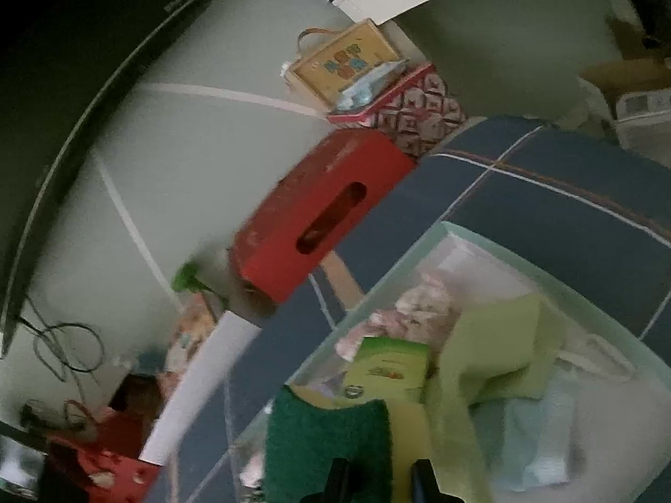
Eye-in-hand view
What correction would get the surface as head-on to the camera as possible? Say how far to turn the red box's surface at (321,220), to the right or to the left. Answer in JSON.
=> {"turn": "left", "degrees": 1}
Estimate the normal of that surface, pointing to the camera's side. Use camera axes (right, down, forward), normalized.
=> [0.06, 0.07, -1.00]
